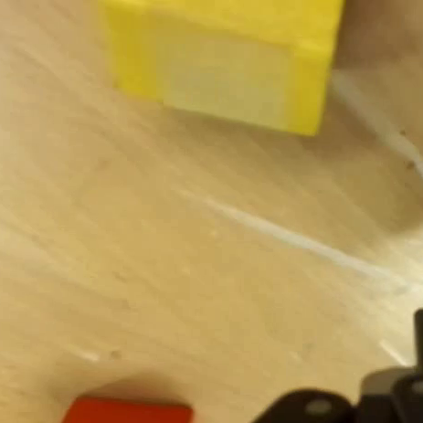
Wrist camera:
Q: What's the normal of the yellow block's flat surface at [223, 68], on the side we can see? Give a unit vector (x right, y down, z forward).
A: [-0.25, 0.74, -0.62]
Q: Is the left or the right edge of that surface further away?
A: the left edge
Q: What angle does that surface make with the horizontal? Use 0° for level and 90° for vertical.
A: 22°
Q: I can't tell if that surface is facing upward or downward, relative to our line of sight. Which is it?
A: downward
